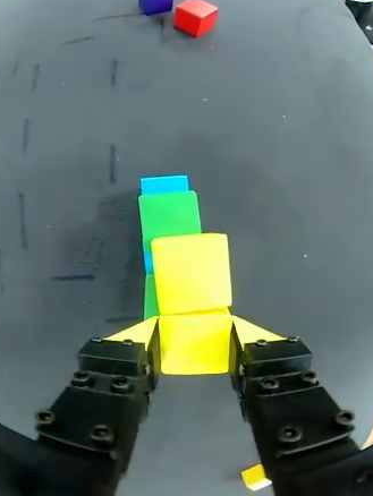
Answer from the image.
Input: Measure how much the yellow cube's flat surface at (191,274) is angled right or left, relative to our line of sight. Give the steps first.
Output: Normal (right, down, forward): (0.10, 0.12, -0.99)
Result: 7 degrees right
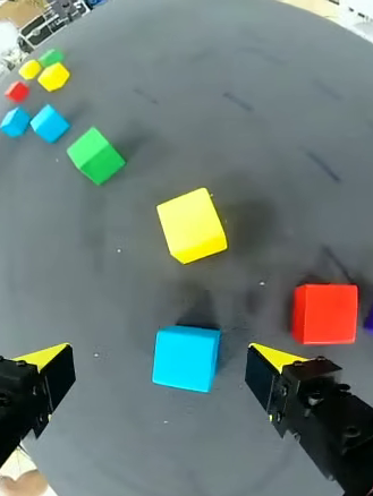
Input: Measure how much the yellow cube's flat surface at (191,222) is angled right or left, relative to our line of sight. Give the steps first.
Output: Normal (right, down, forward): (-0.22, -0.21, -0.95)
Result: 12 degrees left
